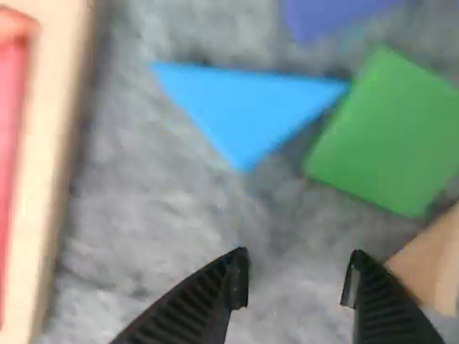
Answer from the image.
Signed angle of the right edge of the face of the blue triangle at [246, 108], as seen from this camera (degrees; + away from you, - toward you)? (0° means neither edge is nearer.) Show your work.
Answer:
Normal (right, down, forward): x=-0.08, y=0.27, z=-0.96
Result: -2
